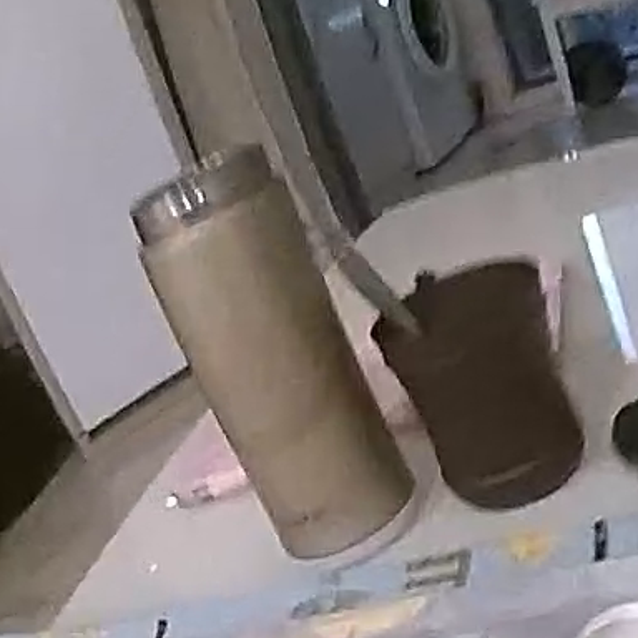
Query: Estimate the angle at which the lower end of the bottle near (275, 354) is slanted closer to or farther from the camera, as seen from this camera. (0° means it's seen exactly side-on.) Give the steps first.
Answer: Ends: lower (355, 547); upper (206, 159)
Axis, upper to lower (right, down, forward): [0.35, 0.89, 0.28]
Result: 18° farther
